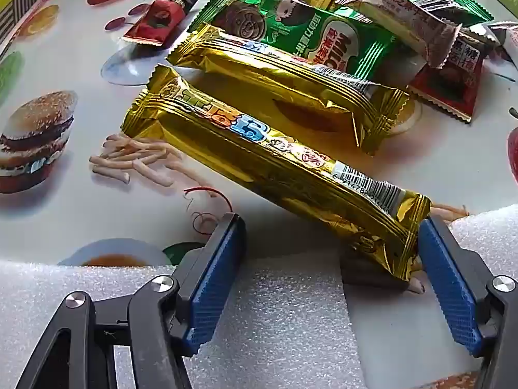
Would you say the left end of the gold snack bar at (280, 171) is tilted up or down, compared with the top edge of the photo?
up
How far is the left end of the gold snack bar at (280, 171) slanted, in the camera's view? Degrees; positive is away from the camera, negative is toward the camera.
7
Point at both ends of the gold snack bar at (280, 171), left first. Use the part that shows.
(139, 91) and (427, 242)
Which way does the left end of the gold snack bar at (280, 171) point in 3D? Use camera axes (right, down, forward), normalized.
[-0.88, -0.47, 0.12]
